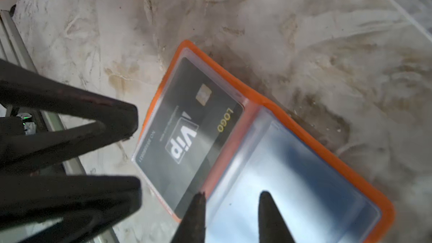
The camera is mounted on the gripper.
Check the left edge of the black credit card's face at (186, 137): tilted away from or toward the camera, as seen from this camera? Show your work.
Normal (right, down, forward): (-0.56, 0.13, -0.82)
Result: Away
